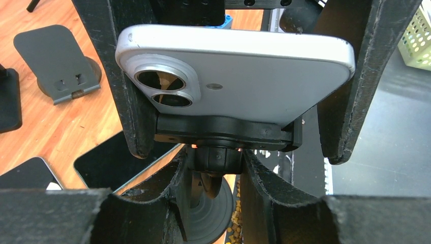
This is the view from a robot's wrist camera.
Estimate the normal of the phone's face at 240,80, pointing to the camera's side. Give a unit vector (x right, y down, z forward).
[-0.06, 0.95, -0.30]
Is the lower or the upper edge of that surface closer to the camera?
upper
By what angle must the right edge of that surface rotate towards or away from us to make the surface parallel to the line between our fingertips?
turn it 3° away from us
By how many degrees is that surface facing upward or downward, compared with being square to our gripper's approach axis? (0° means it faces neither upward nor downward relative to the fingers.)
22° down
